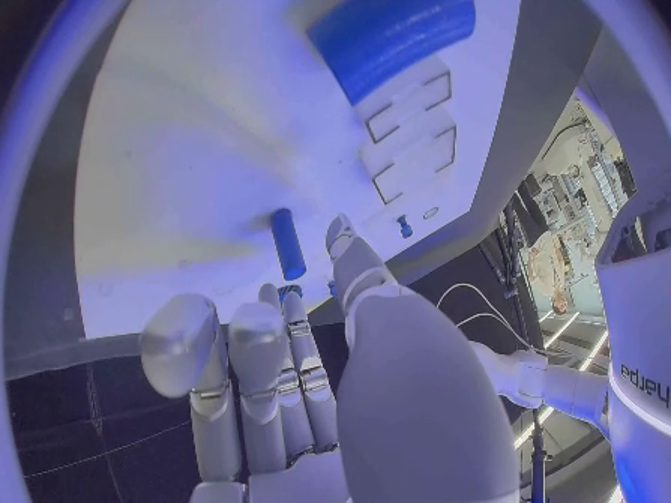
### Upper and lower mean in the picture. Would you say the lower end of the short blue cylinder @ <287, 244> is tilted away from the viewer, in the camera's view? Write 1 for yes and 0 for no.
0

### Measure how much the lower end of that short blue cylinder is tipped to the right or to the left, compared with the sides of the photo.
15 deg right.

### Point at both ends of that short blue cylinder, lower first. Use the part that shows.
<296, 278> and <278, 209>

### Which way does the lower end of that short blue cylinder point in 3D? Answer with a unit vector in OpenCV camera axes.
(0.35, 0.83, -0.44)

